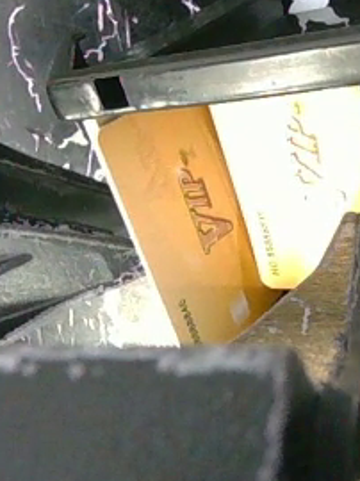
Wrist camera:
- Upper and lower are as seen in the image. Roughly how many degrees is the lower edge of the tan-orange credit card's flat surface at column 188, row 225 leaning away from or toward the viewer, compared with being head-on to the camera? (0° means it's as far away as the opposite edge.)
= away by 5°
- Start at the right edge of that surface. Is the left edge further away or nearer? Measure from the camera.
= nearer
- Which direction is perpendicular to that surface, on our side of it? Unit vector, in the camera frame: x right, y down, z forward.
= (0.72, 0.07, -0.69)
